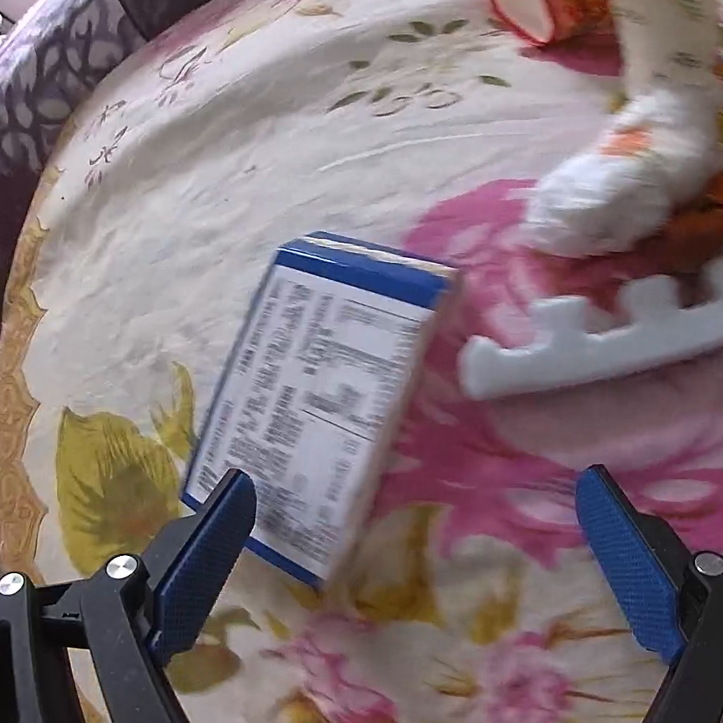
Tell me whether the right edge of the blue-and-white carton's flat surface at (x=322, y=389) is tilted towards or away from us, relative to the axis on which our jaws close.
Towards
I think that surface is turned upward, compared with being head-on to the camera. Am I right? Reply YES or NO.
YES
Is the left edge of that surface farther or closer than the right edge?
Farther
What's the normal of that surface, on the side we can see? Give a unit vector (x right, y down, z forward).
(-0.34, -0.19, -0.92)
